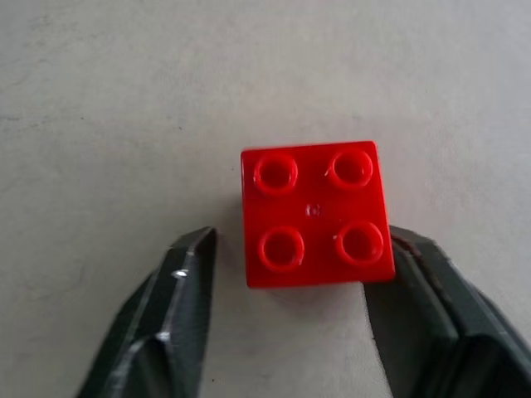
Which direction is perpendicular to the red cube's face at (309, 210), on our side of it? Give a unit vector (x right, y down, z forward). x=-0.06, y=-0.21, z=-0.98
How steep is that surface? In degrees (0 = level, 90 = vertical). 4°
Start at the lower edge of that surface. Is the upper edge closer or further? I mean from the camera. further
